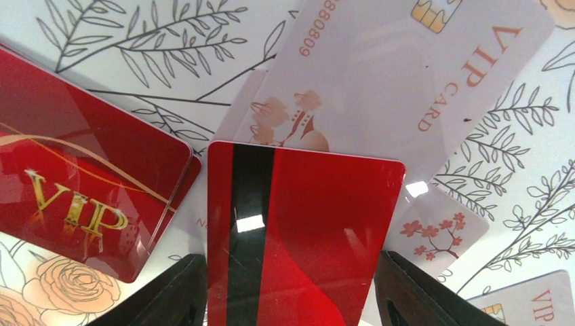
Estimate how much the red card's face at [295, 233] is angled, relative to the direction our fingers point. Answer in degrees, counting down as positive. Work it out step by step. Normal (right, down, forward): [0.01, 0.36, -0.93]
Fingers: [0.03, -0.42, 0.91]
Result: -3
